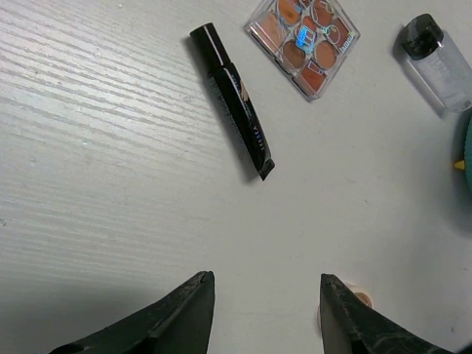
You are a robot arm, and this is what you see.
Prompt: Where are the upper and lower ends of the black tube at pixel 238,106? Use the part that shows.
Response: 200,27 and 271,176

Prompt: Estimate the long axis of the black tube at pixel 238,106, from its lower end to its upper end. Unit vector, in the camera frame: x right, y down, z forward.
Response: [-0.45, -0.88, -0.18]

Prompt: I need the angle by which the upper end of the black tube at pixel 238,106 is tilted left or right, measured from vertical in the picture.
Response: Left by 26 deg

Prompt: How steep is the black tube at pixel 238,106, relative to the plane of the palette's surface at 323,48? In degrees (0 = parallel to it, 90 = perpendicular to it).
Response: 1 deg

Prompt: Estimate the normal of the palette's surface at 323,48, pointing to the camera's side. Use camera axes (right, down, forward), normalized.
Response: [0.43, -0.03, -0.90]

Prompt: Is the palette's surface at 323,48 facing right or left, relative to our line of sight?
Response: Right

